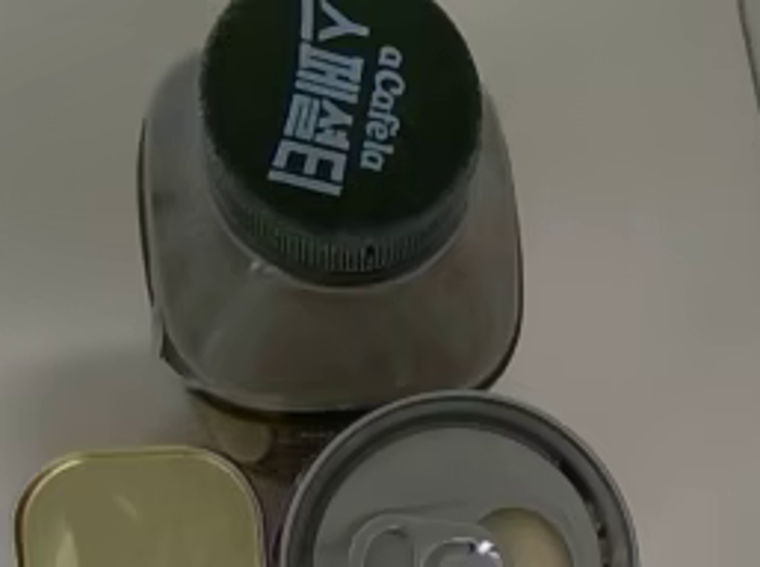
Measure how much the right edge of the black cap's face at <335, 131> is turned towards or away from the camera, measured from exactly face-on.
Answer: away by 1 degree
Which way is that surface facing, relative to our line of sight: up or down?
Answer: up
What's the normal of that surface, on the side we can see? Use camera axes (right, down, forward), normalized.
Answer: (0.05, -0.29, -0.96)
